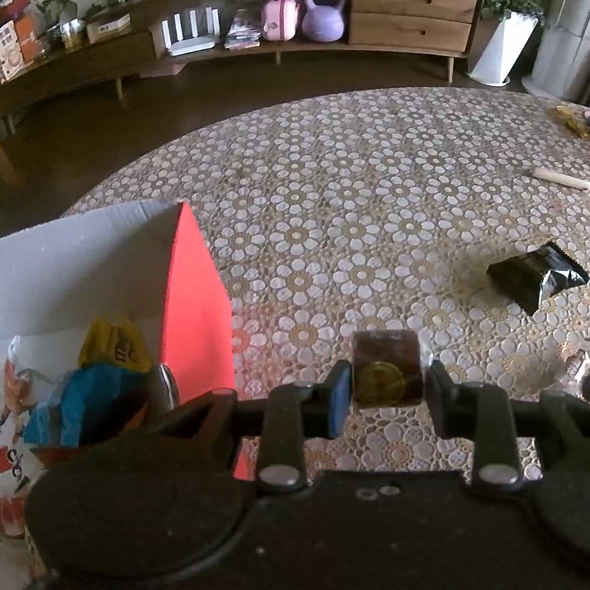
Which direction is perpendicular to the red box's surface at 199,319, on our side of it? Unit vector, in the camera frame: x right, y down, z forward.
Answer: [0.99, -0.13, -0.05]
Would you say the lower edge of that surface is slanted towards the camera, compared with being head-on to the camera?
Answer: yes
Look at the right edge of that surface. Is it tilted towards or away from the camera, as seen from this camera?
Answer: away
